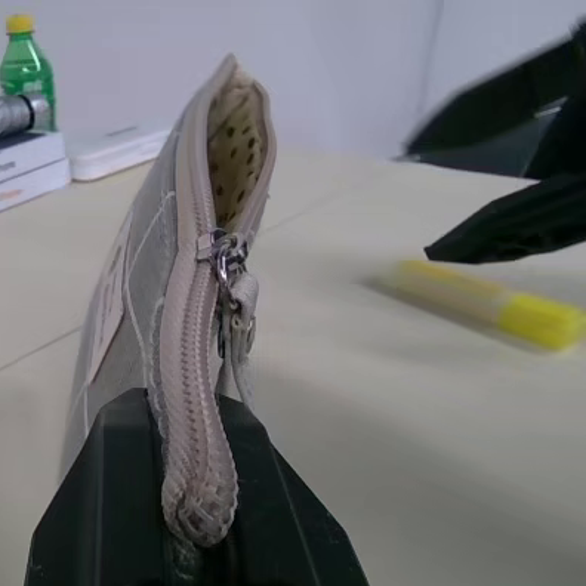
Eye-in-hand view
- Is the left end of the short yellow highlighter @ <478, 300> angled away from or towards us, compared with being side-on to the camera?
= Away from us.
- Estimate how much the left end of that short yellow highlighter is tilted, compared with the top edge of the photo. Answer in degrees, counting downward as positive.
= -19
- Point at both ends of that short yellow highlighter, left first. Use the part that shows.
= <389, 270> and <581, 335>
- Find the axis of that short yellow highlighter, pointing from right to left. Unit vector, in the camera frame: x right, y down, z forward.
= x=-0.68, y=-0.32, z=0.65
